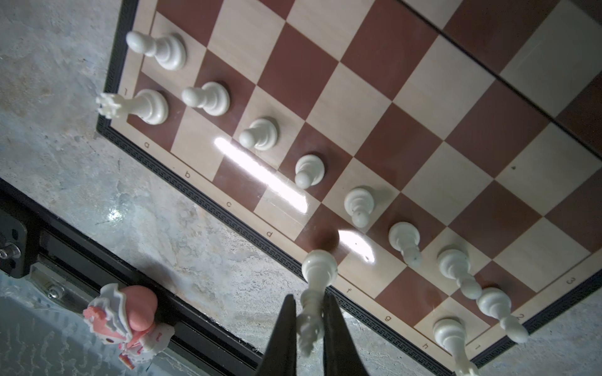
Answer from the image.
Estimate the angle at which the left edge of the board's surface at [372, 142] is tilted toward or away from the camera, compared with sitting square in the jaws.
10 degrees away from the camera
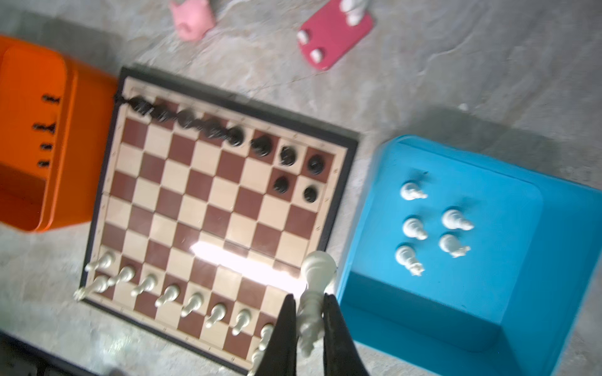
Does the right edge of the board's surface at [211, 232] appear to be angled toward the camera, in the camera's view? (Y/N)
Y
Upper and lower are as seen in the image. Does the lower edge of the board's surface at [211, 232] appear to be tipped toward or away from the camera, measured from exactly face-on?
away from the camera
